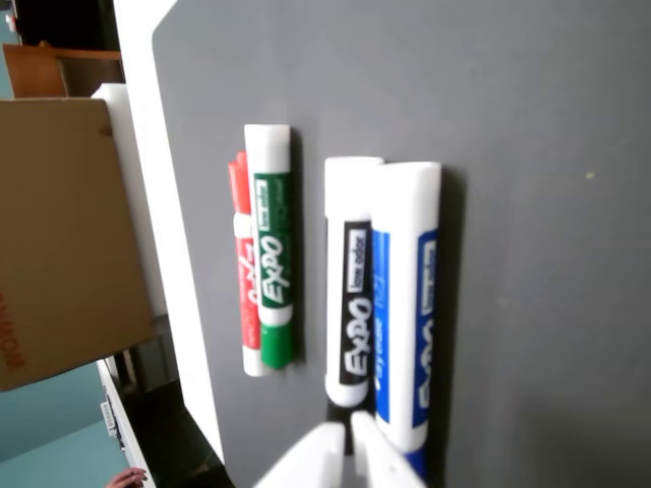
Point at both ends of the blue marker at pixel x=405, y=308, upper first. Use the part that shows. x=410, y=162 and x=400, y=476
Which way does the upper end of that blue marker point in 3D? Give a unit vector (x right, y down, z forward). [-0.04, -0.96, -0.29]
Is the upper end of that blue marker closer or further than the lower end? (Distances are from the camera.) Closer.
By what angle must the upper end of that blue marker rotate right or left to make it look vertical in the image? Turn it 2 degrees left.
